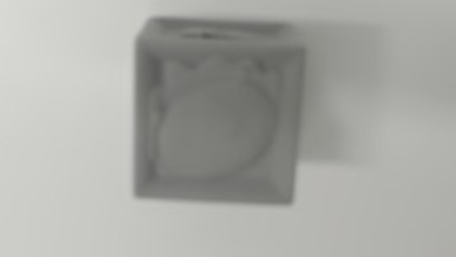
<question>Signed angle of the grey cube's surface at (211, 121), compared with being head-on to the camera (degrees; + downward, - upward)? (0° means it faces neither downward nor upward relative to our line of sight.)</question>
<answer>11</answer>
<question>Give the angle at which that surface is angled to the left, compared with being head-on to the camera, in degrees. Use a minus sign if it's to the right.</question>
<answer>0</answer>
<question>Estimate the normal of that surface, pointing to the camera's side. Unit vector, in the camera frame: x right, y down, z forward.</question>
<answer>[0.02, 0.20, -0.98]</answer>
